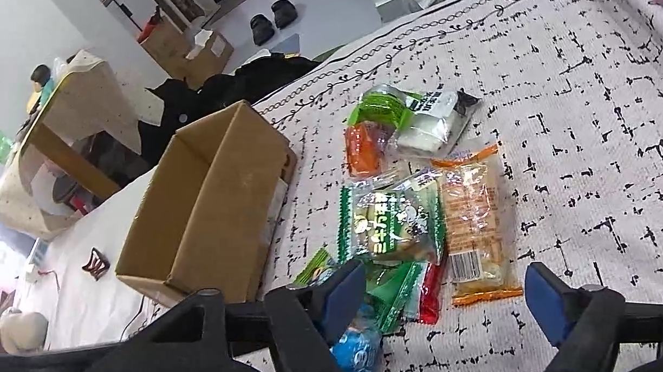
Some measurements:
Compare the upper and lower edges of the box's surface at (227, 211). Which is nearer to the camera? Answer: lower
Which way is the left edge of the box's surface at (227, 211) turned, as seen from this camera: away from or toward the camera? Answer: toward
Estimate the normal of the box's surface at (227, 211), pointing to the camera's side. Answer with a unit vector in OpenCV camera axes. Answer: [0.69, -0.21, -0.69]
